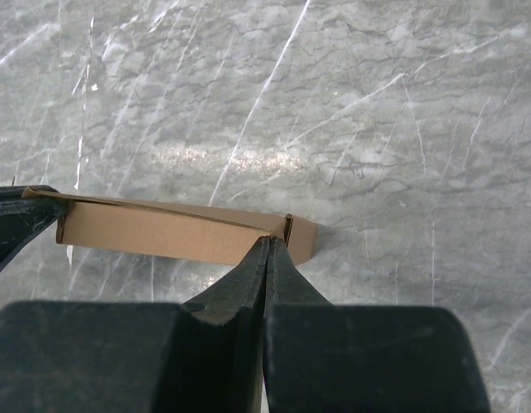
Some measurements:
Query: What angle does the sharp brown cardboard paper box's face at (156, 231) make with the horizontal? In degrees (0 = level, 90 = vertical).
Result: 2 degrees
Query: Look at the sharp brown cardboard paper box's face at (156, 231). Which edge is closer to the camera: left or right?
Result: right
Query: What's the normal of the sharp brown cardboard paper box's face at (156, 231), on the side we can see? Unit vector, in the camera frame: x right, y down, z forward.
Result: (-0.28, 0.02, -0.96)
